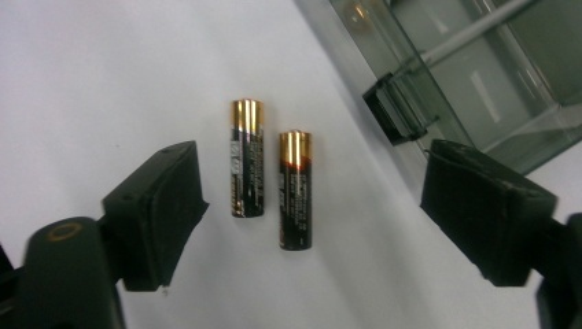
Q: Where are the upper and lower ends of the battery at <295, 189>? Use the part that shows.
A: <296, 130> and <294, 250>
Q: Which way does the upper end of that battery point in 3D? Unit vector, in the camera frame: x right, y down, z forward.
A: (0.01, -1.00, -0.03)
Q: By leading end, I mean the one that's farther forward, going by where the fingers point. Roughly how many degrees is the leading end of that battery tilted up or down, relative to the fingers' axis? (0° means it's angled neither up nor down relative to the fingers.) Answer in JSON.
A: {"direction": "up", "degrees": 74}
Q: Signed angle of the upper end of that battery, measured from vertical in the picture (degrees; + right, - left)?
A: 1
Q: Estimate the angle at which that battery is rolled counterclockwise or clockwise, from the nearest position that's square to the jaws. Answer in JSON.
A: {"direction": "none", "degrees": 0}
